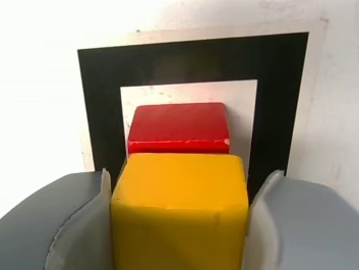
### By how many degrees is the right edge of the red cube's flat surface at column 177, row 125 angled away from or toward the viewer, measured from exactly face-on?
5° toward the viewer

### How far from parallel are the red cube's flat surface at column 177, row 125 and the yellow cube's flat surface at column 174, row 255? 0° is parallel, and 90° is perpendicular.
79°

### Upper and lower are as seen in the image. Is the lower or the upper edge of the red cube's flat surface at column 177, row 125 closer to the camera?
the lower edge

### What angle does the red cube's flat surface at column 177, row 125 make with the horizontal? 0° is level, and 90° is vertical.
89°

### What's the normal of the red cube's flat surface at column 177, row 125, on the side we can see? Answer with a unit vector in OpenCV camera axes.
(-0.03, -0.91, -0.42)

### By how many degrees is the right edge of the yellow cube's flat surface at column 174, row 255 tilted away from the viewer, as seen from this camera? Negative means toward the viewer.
-6

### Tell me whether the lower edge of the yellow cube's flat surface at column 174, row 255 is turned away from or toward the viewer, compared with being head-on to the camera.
away from the viewer

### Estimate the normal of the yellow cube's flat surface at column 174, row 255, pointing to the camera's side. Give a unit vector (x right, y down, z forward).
(-0.08, 0.25, -0.97)

